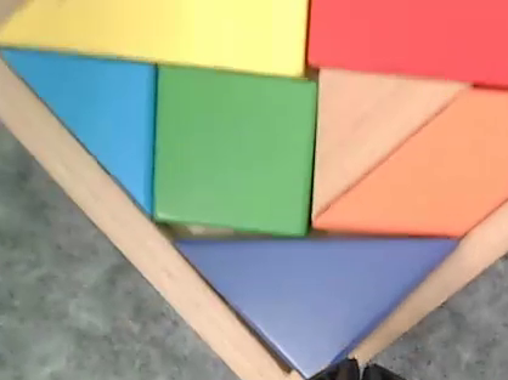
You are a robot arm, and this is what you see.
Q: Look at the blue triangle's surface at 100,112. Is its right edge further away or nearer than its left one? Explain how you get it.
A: Normal (right, down, forward): x=-0.22, y=0.06, z=-0.97
Result: nearer
